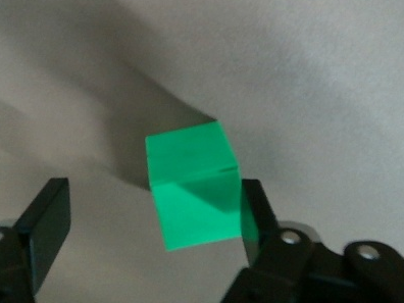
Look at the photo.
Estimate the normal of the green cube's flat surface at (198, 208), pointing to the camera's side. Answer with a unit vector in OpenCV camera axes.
[0.18, 0.50, -0.85]
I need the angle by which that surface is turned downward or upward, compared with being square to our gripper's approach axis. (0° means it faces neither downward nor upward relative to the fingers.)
downward by 13 deg
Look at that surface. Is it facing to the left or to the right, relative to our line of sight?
to the right
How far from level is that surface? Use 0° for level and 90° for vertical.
4 deg
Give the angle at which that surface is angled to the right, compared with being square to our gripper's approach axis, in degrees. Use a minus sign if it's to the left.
7
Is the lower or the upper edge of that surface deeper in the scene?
the lower edge
